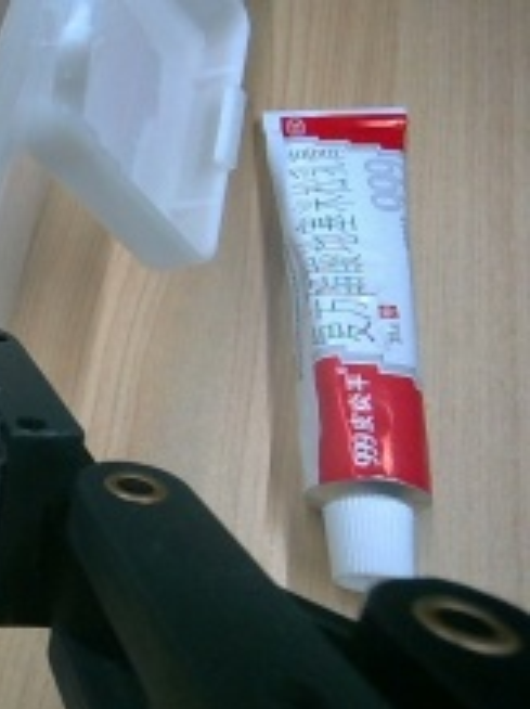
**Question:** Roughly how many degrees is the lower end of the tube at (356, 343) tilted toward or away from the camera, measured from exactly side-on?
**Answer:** toward by 36°

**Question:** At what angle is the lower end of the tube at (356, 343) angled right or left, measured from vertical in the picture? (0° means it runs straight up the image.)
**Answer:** right by 5°

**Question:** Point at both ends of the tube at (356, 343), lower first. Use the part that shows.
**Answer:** (379, 591) and (332, 95)

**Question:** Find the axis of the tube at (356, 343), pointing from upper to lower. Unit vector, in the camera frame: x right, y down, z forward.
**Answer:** (0.03, 0.84, -0.54)

